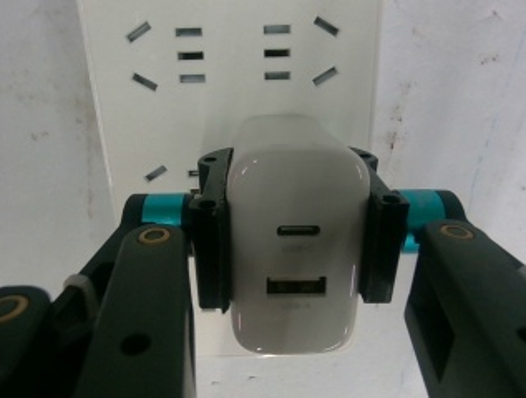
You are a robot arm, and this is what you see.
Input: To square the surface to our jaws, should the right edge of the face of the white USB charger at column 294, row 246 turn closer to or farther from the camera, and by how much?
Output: 0 degrees
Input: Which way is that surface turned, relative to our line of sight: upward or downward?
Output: downward
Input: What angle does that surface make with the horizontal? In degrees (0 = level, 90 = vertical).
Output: 1 degree
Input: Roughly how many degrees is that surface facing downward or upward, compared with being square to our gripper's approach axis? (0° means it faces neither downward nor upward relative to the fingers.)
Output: 1 degree downward
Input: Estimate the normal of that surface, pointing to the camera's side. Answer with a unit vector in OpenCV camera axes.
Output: [0.02, 0.33, -0.94]
